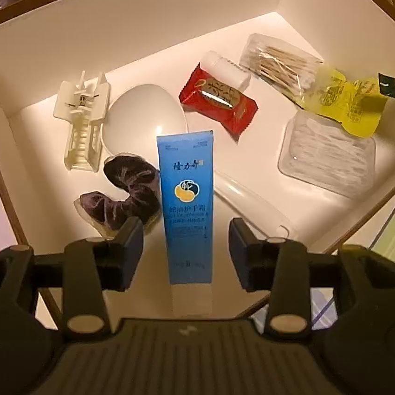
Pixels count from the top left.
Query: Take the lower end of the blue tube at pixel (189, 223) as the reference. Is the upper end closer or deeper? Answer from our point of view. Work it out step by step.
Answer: Ends: upper (183, 132); lower (195, 315)
Axis, lower to upper (right, down, forward): x=-0.07, y=-0.95, z=0.32
Result: deeper
